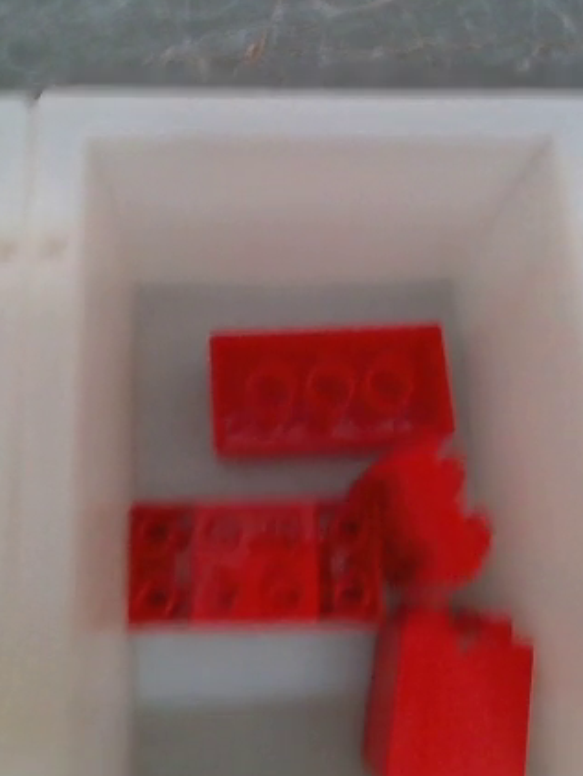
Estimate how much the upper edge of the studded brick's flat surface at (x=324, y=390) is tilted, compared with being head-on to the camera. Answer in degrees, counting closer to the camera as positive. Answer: -9
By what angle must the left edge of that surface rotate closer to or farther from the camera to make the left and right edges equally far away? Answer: turn it 9° farther from the camera
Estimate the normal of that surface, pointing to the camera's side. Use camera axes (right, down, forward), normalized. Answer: x=0.11, y=-0.17, z=-0.98
